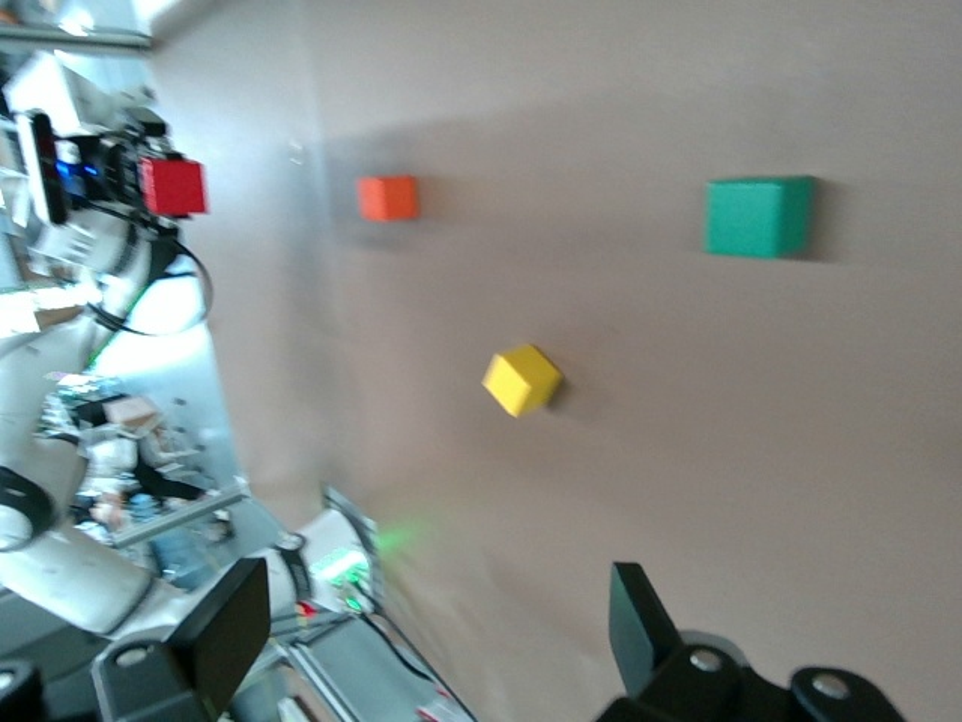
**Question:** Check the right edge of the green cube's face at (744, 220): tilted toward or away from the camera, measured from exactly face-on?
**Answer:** Toward the camera

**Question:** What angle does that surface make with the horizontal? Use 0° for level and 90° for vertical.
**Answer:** 2°

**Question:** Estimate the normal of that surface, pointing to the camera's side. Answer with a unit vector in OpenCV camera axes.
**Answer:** x=-0.72, y=0.26, z=-0.64

